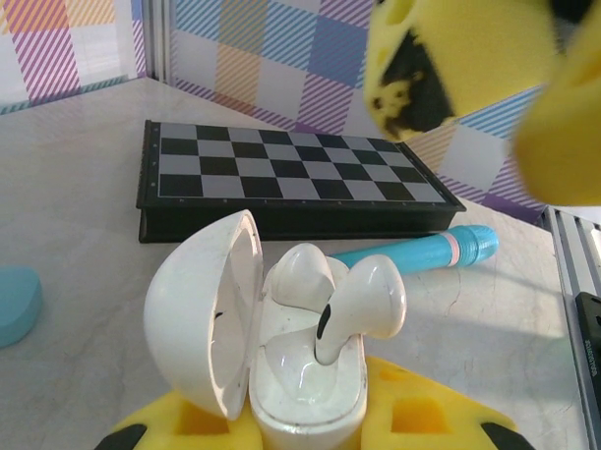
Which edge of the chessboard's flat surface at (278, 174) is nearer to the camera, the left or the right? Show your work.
Normal (right, down, forward): x=0.19, y=-0.79, z=-0.59
Result: the left edge
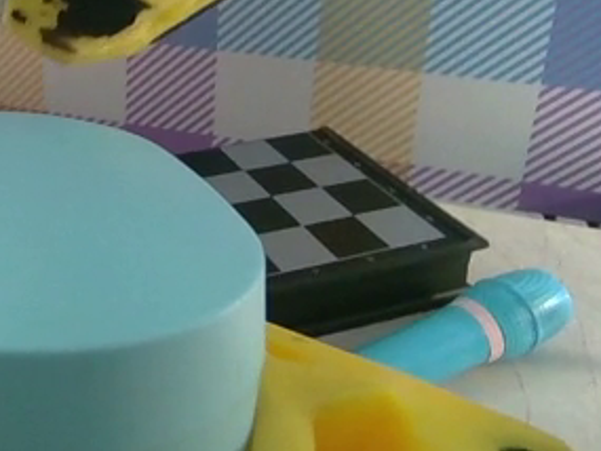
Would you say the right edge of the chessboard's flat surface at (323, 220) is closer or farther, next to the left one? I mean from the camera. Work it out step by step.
Normal (right, down, forward): x=0.10, y=-0.84, z=-0.53
Result: farther
